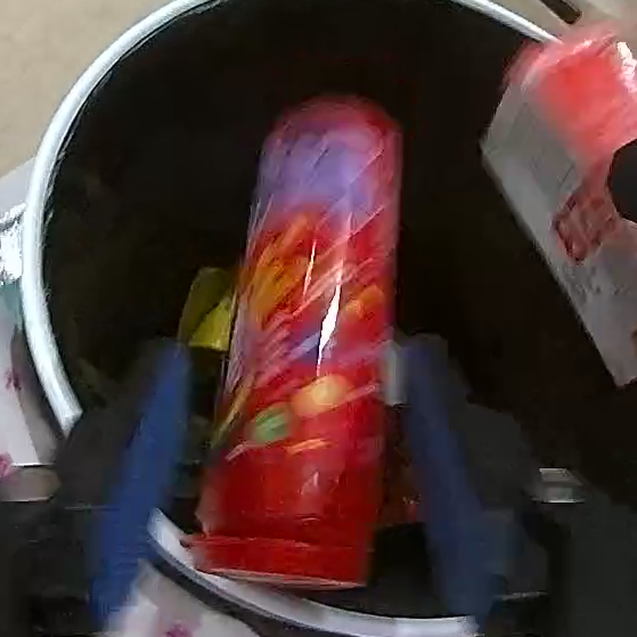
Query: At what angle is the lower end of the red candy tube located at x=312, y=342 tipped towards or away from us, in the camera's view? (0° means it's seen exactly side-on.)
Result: Towards us by 19 deg.
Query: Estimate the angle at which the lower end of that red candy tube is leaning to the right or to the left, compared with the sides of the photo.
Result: To the left by 8 deg.
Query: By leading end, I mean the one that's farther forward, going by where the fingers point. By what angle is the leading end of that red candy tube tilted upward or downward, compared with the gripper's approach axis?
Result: Upward by 44 deg.
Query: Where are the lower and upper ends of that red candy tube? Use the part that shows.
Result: x=277, y=584 and x=342, y=96
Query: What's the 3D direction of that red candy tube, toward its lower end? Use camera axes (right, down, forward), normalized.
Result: (-0.12, 0.94, -0.32)
